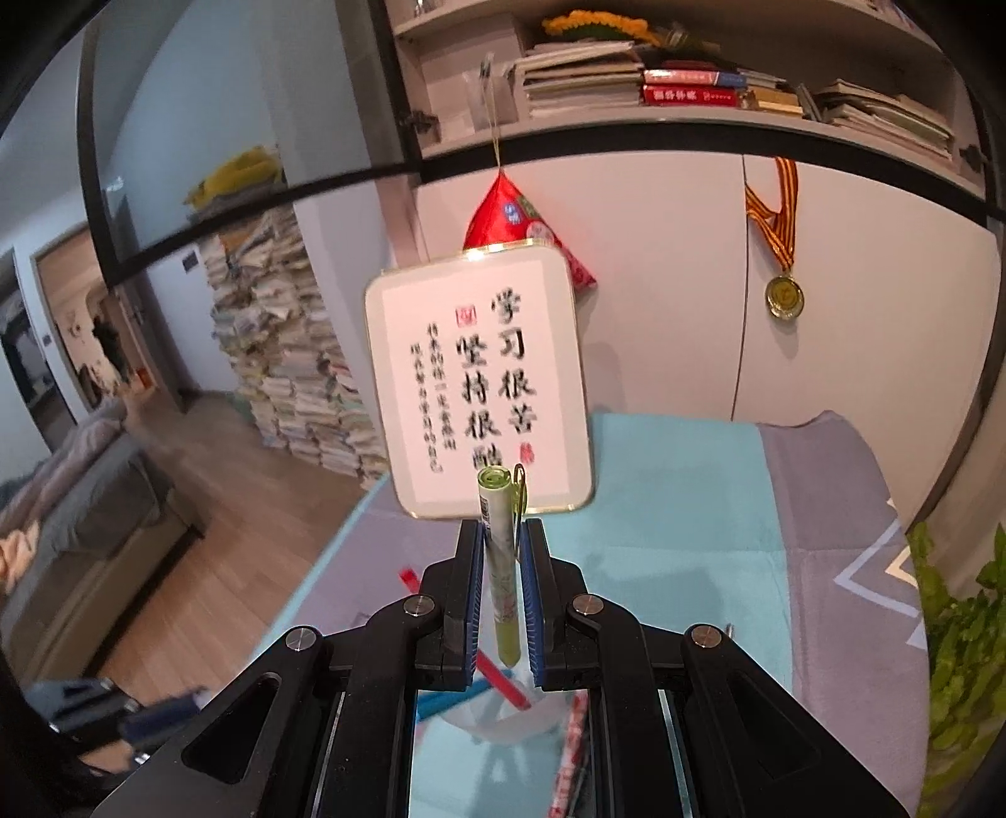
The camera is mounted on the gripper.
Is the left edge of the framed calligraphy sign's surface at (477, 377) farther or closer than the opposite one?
Farther
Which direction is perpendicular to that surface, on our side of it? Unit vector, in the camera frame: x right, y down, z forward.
(-0.15, 0.15, -0.98)
